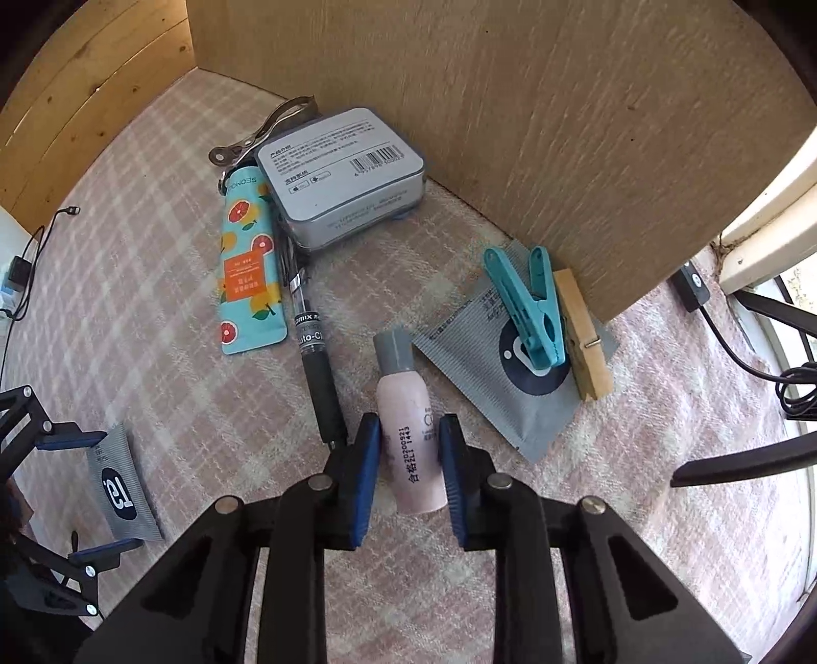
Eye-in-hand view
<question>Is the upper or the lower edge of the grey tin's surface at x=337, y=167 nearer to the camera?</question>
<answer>lower</answer>
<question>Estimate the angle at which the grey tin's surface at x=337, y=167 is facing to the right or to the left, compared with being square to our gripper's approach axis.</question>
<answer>3 degrees right</answer>
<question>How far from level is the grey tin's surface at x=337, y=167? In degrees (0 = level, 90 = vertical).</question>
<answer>6 degrees</answer>
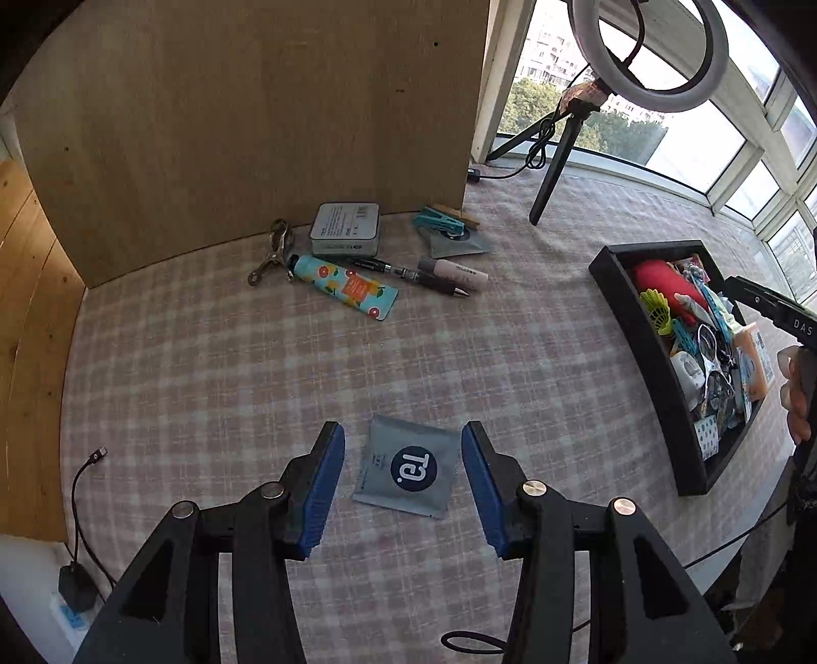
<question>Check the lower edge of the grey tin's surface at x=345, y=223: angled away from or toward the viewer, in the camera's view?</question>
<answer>toward</answer>
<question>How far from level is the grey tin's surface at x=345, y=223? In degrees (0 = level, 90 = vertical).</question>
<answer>8 degrees</answer>
